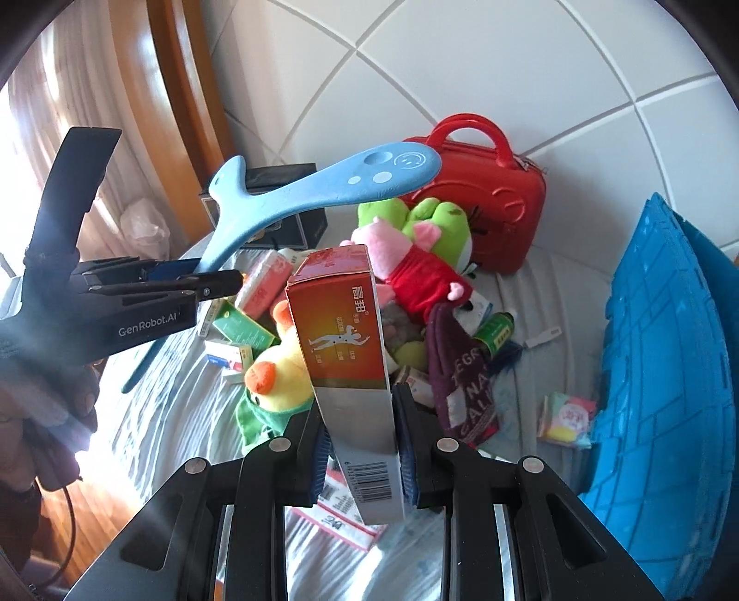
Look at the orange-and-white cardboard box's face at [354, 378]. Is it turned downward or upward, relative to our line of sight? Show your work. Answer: Normal (right, down, forward): (0.02, 0.36, -0.93)
Result: Downward.
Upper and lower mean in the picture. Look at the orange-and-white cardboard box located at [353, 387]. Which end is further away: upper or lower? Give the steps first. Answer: Ends: lower [382, 524]; upper [328, 248]
Axis, upper to lower (right, down, forward): (0.12, 0.92, 0.36)
Result: The lower end.
